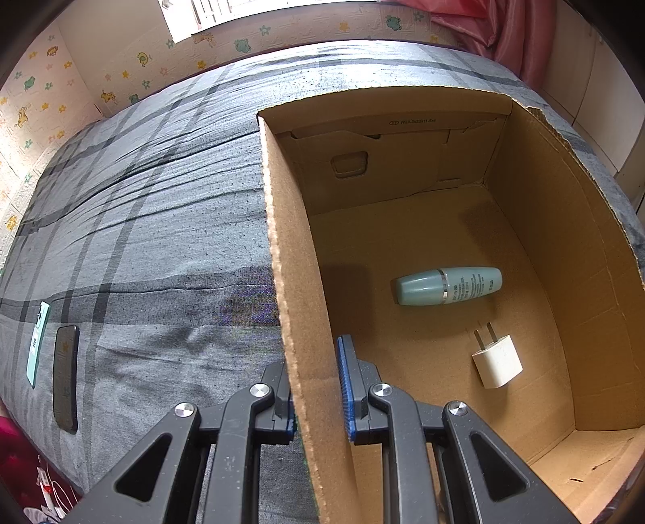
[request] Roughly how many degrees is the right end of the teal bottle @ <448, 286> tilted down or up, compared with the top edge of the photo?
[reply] Up by 7 deg.
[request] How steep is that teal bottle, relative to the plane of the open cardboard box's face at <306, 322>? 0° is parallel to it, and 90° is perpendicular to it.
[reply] 73 deg.
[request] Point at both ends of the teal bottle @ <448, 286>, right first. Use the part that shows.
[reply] <503, 279> and <393, 292>
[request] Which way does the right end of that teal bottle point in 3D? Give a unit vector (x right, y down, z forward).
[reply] x=0.99, y=-0.10, z=-0.07
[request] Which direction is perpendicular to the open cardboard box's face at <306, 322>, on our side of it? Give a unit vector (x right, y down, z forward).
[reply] x=0.92, y=-0.33, z=-0.22
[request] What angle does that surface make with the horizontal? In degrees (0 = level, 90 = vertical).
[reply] 75 deg.
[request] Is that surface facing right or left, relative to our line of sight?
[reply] Right.
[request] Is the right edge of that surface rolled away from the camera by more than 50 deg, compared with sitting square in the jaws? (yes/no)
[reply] Yes.
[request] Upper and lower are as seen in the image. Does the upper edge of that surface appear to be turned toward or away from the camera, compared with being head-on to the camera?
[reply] Away from the camera.
